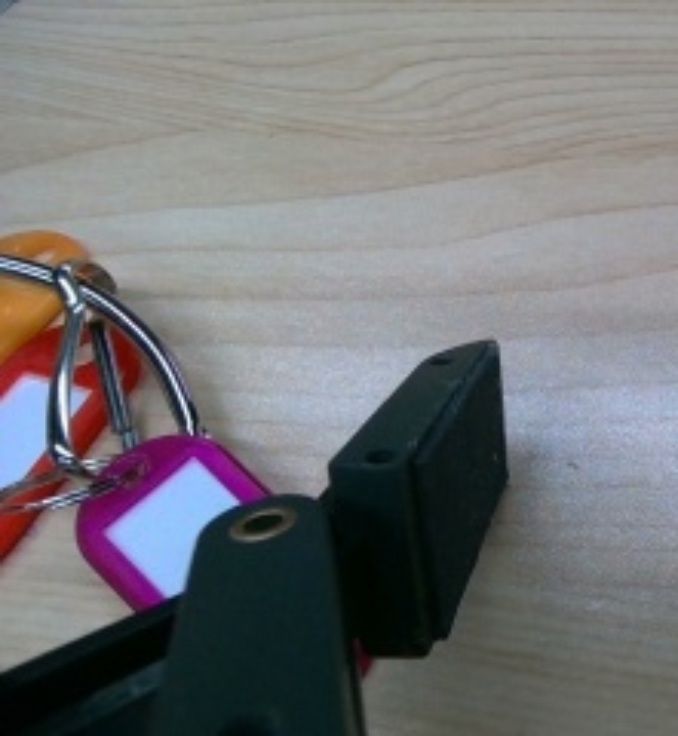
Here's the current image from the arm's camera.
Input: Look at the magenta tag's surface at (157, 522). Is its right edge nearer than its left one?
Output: yes
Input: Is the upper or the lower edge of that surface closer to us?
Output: lower
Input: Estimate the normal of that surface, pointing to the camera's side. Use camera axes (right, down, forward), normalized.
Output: x=-0.29, y=-0.47, z=-0.83
